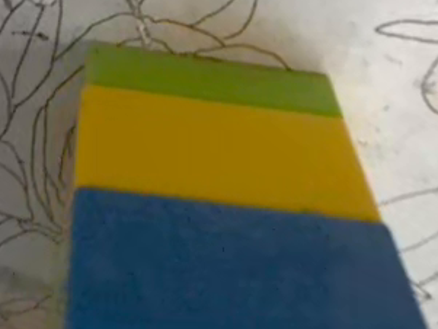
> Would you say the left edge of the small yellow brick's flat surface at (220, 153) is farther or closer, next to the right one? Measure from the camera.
Closer
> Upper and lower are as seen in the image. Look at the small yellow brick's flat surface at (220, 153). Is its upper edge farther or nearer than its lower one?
Farther
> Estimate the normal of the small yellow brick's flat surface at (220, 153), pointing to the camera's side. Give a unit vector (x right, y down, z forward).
(0.15, -0.84, -0.52)
